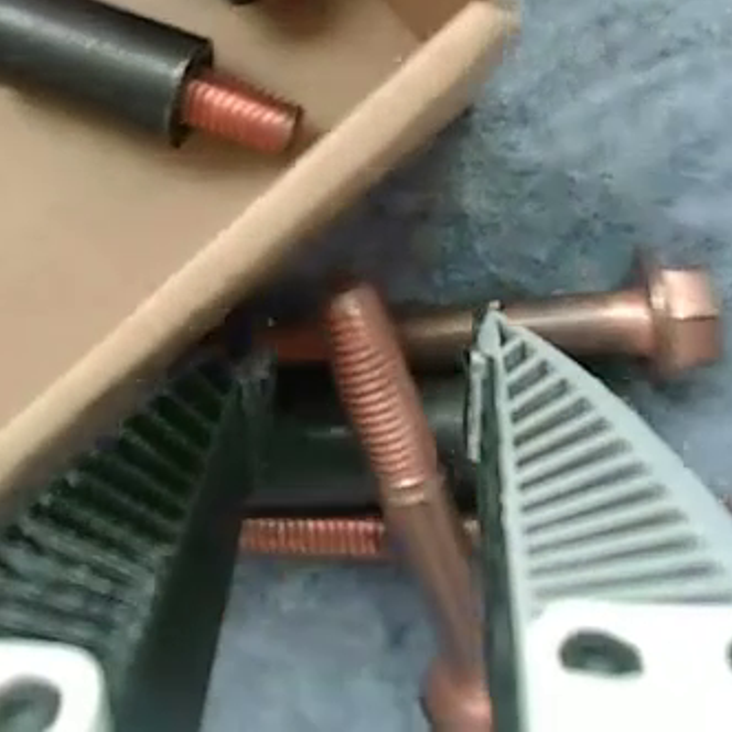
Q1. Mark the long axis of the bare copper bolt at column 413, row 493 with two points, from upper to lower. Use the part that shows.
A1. column 345, row 288 and column 491, row 728

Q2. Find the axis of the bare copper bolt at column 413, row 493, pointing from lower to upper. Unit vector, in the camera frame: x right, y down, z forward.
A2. [-0.29, -0.87, -0.40]

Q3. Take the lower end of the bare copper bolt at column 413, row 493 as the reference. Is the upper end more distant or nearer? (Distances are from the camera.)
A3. nearer

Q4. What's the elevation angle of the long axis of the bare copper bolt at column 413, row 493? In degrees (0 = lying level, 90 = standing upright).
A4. 19°

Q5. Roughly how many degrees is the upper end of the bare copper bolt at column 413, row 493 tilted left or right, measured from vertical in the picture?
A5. 18° left

